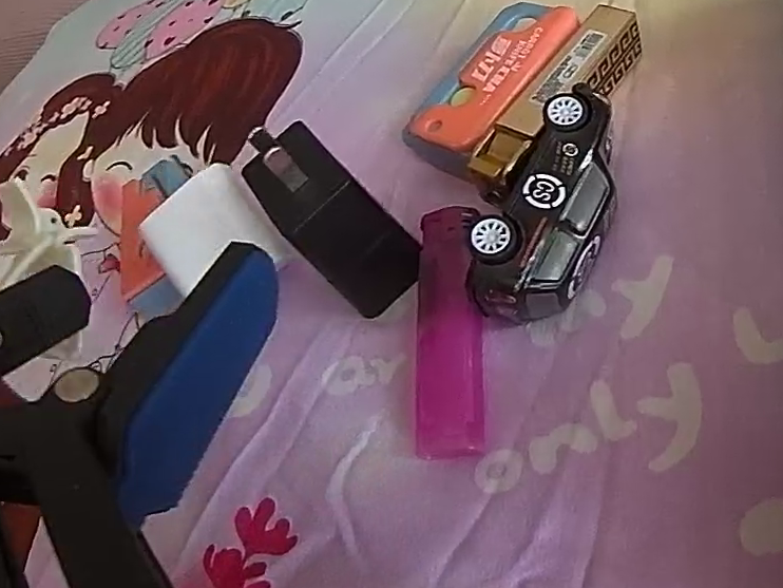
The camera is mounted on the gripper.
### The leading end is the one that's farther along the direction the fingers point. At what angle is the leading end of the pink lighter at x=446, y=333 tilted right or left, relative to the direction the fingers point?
Left by 8 degrees.

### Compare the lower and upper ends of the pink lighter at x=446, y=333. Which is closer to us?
The lower end.

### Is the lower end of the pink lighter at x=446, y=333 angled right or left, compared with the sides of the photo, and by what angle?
Right by 4 degrees.

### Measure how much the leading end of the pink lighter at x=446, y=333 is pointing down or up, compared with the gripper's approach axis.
Up by 28 degrees.

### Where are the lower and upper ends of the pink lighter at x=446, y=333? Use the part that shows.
x=456, y=458 and x=440, y=207

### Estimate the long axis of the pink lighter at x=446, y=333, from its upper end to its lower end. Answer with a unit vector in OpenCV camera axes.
(-0.01, 0.89, -0.46)

